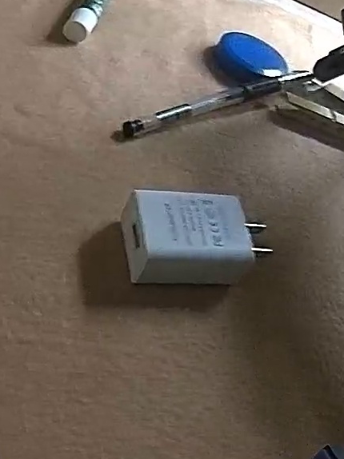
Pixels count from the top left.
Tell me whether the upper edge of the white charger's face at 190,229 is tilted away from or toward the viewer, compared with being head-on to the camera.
Away.
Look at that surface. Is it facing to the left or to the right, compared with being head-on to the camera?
Right.
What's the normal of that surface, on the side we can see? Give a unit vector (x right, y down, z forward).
[0.33, -0.55, -0.77]
